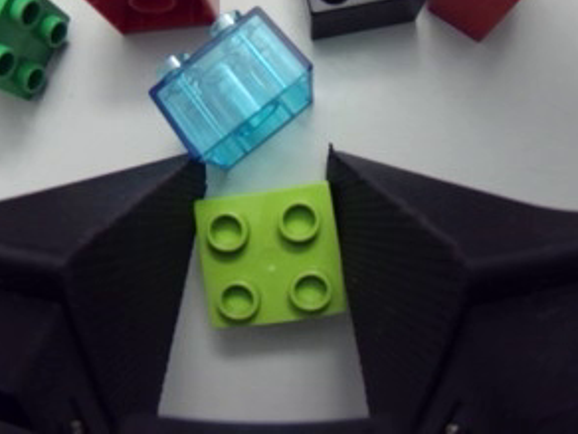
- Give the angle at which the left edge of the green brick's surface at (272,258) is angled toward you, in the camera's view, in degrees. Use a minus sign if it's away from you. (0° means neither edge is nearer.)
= -5
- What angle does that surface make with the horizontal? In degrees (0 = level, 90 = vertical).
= 1 degree
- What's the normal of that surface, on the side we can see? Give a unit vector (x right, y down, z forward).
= [-0.06, 0.03, -1.00]
